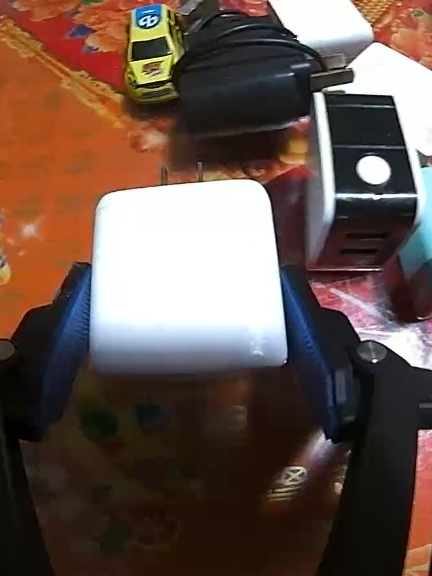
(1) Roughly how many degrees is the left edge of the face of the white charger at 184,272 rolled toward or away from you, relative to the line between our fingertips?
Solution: 6° away
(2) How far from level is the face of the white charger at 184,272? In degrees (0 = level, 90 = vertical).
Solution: 6°
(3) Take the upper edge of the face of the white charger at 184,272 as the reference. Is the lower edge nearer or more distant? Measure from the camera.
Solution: nearer
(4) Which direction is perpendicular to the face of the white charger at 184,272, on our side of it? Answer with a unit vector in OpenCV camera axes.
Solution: x=-0.03, y=-0.39, z=-0.92
